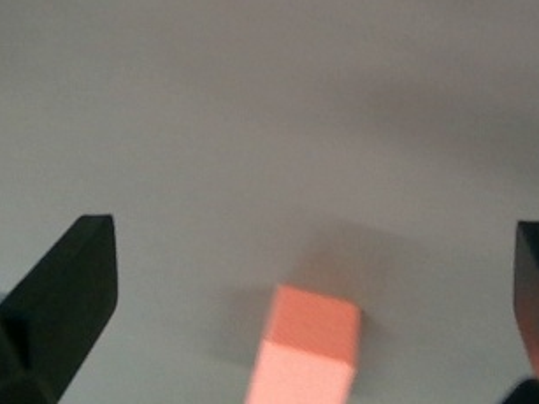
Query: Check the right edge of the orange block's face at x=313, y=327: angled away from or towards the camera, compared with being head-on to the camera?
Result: Away.
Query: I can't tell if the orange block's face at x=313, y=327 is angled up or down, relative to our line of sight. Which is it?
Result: Up.
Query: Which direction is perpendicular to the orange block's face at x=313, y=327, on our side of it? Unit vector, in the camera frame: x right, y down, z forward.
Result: [0.23, -0.80, -0.55]
